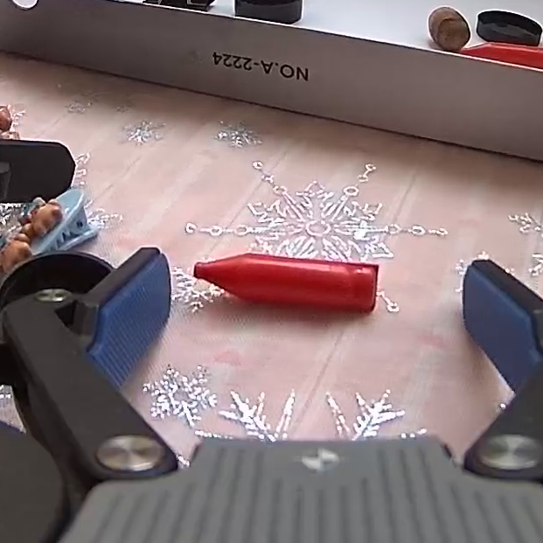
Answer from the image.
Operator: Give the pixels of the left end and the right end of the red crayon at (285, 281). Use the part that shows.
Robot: (193, 269) and (377, 291)
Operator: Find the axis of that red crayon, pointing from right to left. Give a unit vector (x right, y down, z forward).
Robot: [-0.99, -0.12, 0.10]
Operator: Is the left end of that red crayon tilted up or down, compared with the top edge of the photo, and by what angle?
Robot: Up by 7°.
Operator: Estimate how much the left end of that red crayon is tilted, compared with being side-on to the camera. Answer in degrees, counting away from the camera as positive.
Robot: 4
